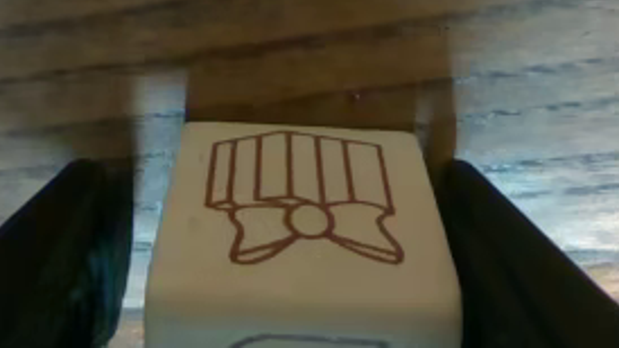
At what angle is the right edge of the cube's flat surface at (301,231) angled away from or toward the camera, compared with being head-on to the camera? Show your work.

Normal (right, down, forward): (0.07, -0.79, -0.61)
Result: Away by 6°.

